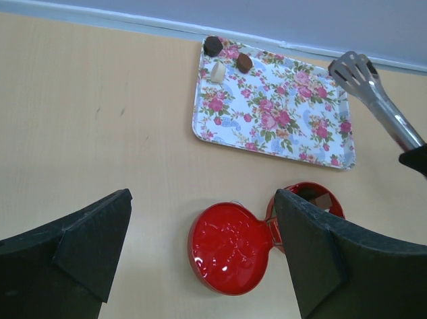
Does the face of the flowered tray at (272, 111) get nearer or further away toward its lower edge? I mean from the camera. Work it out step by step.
Normal (right, down, forward): x=0.28, y=-0.36, z=-0.89
Result: nearer
